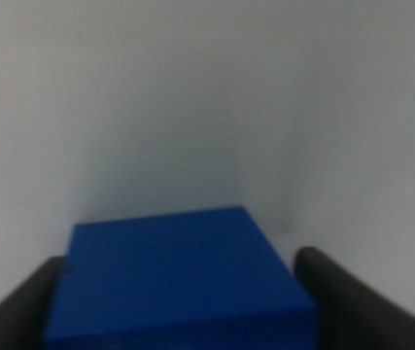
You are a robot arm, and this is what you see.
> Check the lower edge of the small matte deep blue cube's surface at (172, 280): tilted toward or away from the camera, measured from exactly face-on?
toward the camera
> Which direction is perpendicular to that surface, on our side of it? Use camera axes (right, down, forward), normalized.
x=0.04, y=-0.93, z=-0.36
